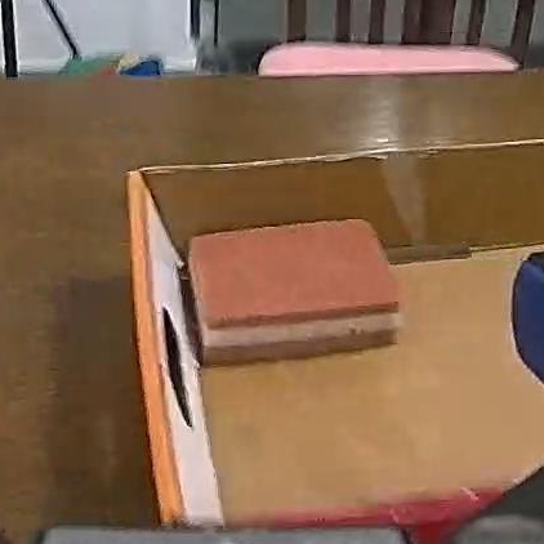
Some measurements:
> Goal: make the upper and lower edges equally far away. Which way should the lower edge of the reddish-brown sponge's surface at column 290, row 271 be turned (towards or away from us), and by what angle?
Turn it 49° away from us.
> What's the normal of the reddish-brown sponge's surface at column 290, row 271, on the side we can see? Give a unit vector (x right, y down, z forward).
(0.03, -0.76, -0.65)
